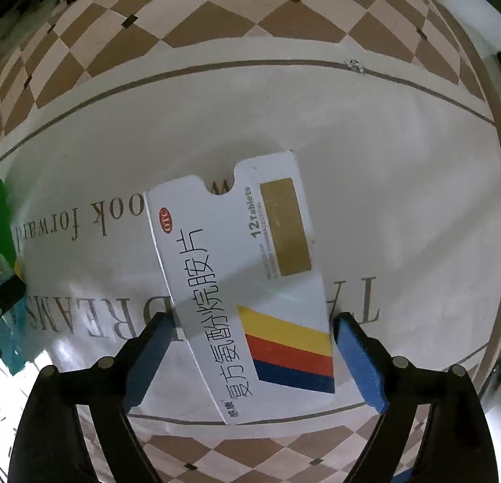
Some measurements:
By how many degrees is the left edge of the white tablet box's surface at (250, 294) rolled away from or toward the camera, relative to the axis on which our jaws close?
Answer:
1 deg toward
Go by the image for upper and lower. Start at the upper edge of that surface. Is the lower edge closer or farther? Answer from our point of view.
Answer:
farther
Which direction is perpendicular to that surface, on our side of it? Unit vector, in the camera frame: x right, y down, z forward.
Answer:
x=0.02, y=0.10, z=-1.00
